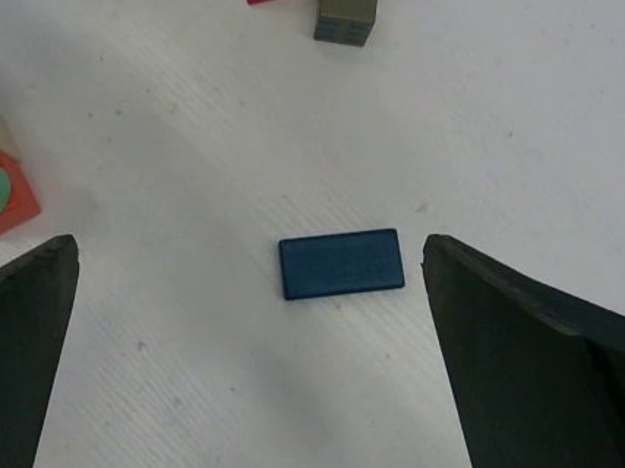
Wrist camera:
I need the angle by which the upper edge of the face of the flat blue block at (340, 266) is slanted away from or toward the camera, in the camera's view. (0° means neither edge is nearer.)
away by 4°
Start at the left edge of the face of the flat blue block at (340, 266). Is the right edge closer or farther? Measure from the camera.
farther
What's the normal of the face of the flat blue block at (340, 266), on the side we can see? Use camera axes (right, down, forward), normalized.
[0.09, -0.13, -0.99]
